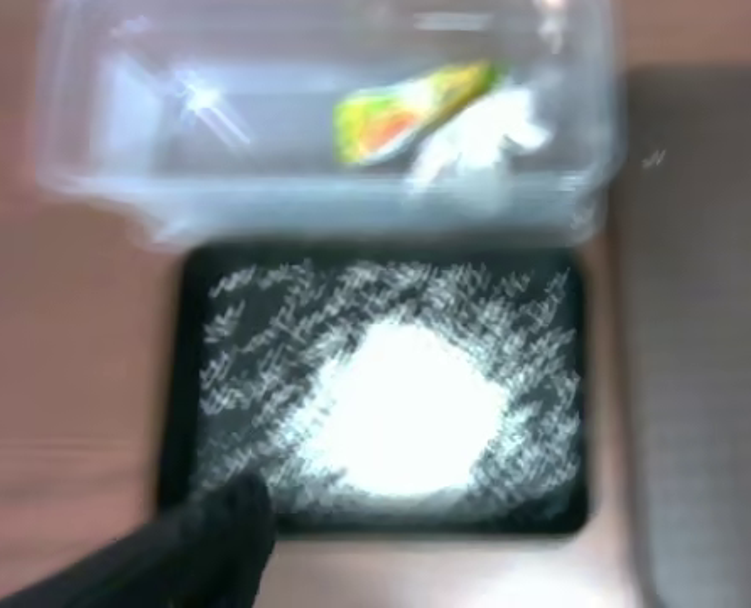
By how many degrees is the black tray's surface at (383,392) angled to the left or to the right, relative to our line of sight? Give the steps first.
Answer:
Normal (right, down, forward): (-0.24, -0.19, -0.95)
Result: 13° left.
